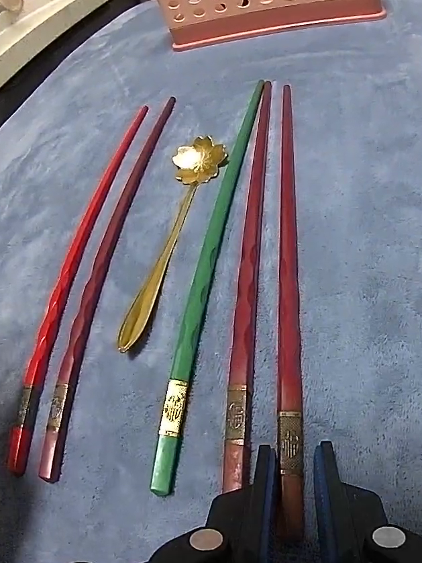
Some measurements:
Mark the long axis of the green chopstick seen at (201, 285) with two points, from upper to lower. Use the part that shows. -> (262, 80) and (159, 495)
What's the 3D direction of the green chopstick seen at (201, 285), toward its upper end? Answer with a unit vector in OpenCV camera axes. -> [0.19, -0.82, 0.53]
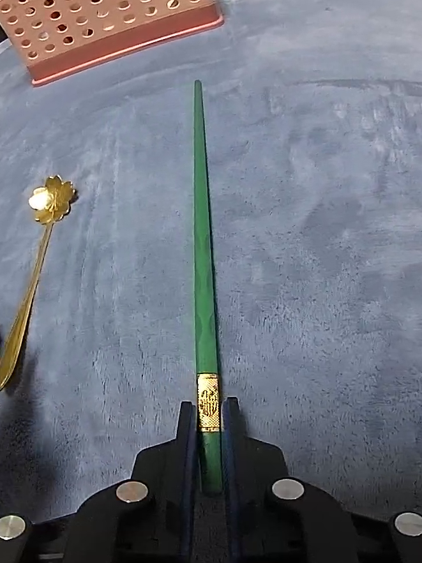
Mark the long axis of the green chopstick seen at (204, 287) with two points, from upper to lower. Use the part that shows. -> (197, 80) and (213, 495)
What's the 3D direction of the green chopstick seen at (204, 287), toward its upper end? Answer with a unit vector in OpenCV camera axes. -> [-0.04, -0.82, 0.57]
